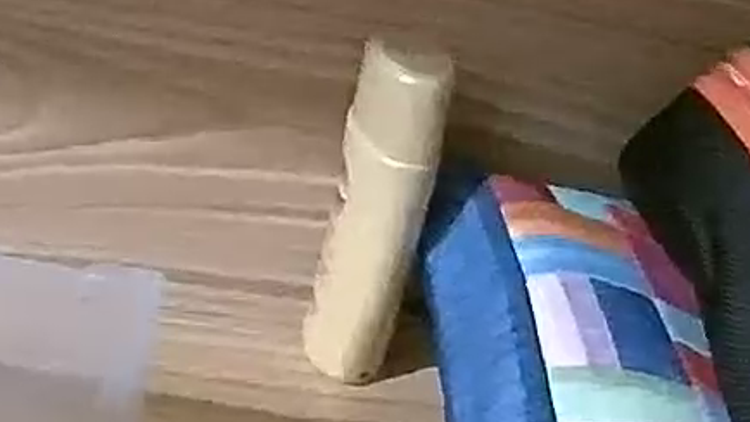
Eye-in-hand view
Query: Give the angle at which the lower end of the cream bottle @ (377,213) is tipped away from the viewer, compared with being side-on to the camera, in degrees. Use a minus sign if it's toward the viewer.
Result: 29
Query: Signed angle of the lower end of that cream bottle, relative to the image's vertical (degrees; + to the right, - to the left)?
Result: -14
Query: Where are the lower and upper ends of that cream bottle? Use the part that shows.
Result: (332,380) and (415,45)
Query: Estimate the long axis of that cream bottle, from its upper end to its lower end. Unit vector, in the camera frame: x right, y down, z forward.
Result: (-0.21, 0.85, 0.48)
